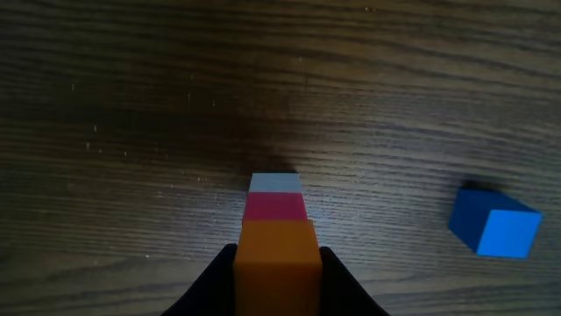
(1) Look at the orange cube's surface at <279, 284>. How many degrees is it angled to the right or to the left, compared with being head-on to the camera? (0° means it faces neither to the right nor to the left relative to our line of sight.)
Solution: 0°
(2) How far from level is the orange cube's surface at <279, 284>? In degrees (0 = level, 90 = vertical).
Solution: 7°
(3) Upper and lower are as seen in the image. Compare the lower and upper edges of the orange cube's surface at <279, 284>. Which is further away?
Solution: The lower edge
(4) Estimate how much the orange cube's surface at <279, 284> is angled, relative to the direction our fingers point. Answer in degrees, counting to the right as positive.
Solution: 3
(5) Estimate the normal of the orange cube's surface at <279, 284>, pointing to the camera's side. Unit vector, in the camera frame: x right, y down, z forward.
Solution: x=0.00, y=0.16, z=-0.99
